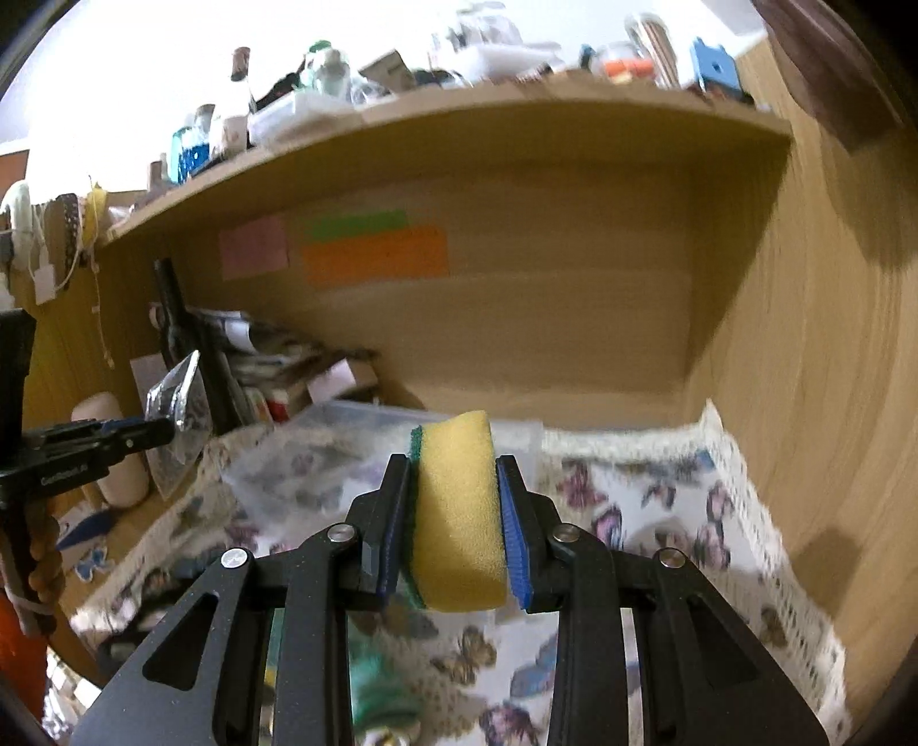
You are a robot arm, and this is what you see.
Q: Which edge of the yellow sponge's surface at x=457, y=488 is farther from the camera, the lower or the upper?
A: Upper
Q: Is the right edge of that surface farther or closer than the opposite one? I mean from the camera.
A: Closer
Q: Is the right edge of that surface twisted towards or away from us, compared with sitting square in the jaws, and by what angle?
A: Towards by 10 degrees
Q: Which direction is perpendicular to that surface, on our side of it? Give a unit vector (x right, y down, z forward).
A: [-0.15, -0.82, -0.56]
